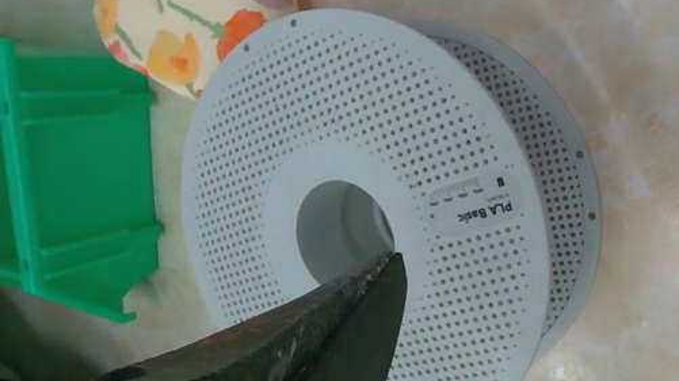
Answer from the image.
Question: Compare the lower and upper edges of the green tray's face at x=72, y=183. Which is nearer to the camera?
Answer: Upper

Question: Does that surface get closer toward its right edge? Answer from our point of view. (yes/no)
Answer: No

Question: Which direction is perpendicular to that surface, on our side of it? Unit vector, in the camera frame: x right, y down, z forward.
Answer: (0.83, 0.19, -0.52)

